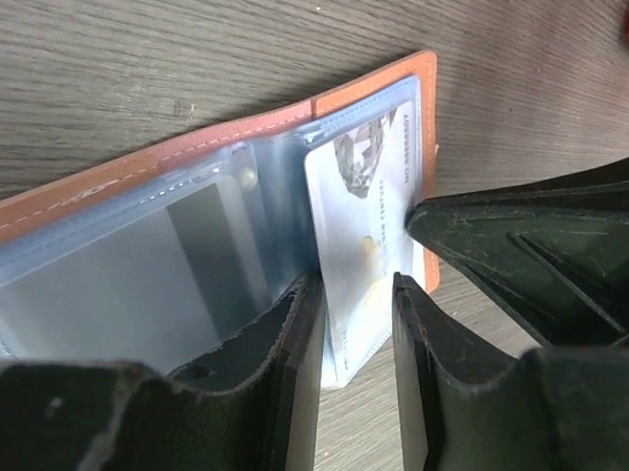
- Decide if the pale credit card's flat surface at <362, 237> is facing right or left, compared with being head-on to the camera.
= right
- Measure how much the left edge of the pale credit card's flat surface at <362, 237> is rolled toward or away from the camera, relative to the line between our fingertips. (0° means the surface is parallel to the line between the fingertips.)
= toward by 53°
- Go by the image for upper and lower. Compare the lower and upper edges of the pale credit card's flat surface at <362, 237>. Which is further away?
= lower
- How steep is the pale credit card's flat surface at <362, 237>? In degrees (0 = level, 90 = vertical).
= 8°
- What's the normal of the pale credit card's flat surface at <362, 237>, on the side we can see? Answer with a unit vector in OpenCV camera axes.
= (0.74, 0.26, -0.62)
